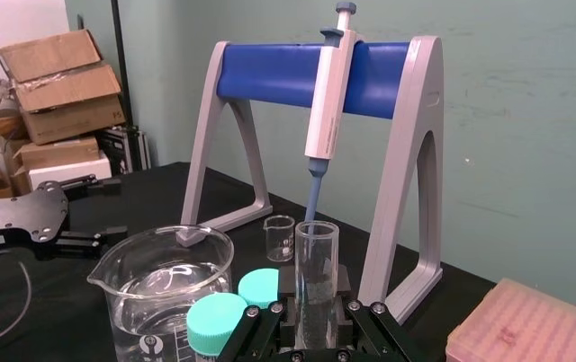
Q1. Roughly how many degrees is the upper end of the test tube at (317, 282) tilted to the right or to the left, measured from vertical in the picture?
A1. 0°

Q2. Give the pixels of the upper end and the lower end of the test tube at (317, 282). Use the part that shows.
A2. (317, 221) and (317, 349)

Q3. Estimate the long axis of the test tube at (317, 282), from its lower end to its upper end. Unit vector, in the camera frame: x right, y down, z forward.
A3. x=0.00, y=-1.00, z=-0.05

